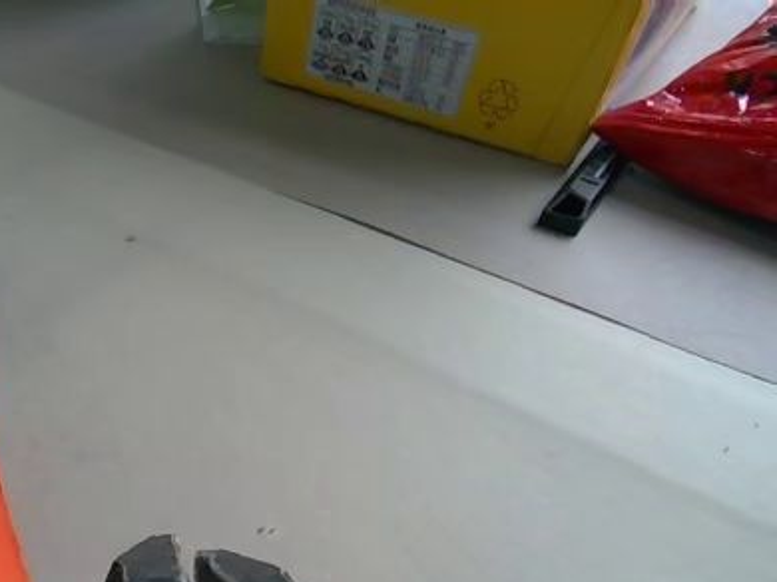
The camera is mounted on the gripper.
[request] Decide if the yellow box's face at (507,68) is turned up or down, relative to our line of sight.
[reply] Down
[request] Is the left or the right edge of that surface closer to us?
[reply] The right edge
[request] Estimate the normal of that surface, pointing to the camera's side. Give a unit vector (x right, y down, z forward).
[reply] (-0.35, 0.41, -0.84)
